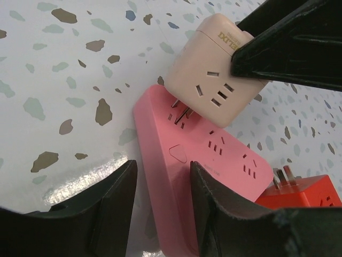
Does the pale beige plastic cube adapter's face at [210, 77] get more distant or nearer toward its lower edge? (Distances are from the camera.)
More distant

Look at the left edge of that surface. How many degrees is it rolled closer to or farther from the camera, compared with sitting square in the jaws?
Farther by 6°

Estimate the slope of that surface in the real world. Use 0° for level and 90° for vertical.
57°

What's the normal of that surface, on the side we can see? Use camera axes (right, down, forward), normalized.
[-0.10, 0.43, -0.90]

